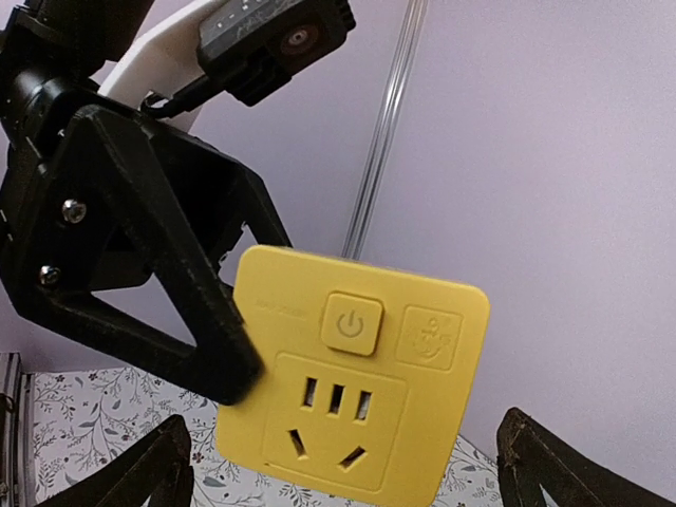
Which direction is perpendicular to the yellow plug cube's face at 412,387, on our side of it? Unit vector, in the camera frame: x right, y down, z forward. [-0.17, -0.05, -0.98]
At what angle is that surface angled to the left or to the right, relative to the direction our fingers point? Left by 10 degrees
